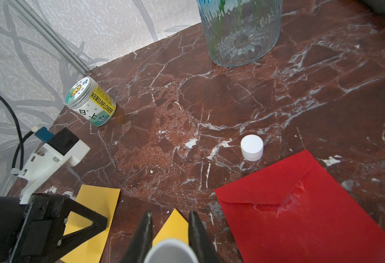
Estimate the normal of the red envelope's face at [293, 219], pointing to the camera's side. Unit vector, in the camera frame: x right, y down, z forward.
(-0.31, -0.51, -0.80)

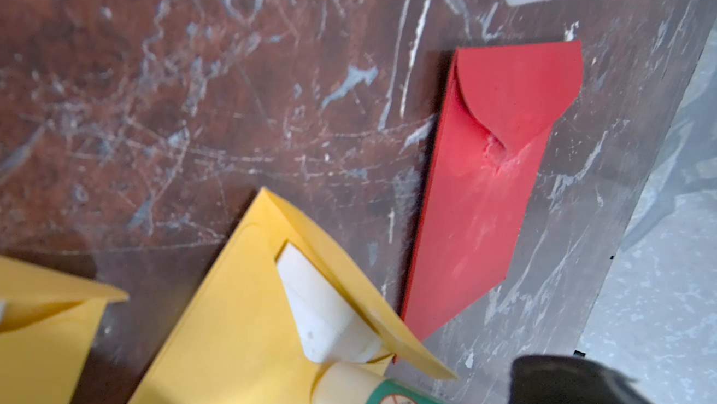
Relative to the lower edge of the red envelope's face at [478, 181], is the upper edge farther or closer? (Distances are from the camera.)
closer

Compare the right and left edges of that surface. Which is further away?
the right edge

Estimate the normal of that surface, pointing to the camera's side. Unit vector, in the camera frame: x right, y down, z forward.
(0.82, 0.24, -0.52)

